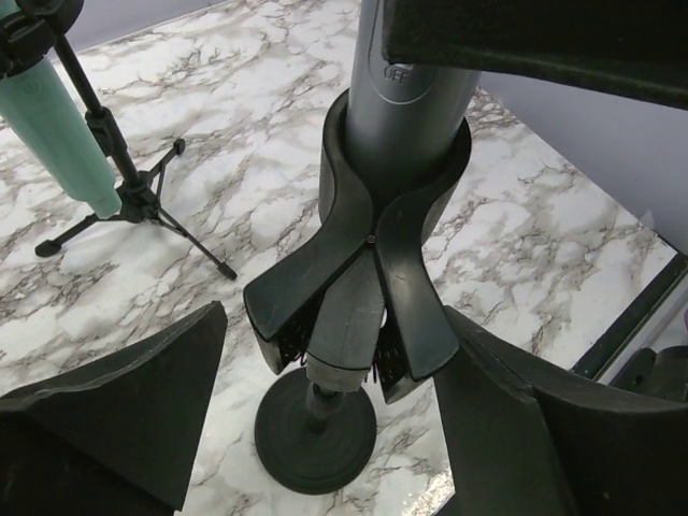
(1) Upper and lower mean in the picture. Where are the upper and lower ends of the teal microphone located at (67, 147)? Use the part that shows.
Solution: (11, 66) and (112, 215)
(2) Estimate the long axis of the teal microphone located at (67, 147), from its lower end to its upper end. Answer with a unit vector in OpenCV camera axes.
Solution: (0.15, -0.42, -0.89)
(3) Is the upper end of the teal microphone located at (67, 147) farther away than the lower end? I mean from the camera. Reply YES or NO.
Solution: NO
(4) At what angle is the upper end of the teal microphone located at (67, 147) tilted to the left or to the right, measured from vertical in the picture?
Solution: 34 deg to the left
